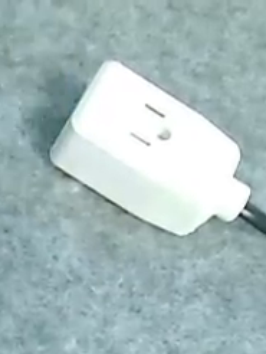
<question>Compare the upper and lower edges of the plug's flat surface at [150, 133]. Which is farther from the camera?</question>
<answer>The upper edge</answer>
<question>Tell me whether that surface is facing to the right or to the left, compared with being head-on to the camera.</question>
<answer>To the right</answer>
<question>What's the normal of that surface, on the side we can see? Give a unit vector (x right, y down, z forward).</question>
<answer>x=0.40, y=-0.53, z=-0.75</answer>
